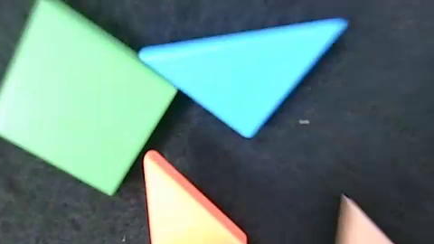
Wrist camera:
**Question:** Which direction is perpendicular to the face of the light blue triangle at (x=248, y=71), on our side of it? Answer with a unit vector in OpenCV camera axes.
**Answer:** x=-0.02, y=0.23, z=-0.97

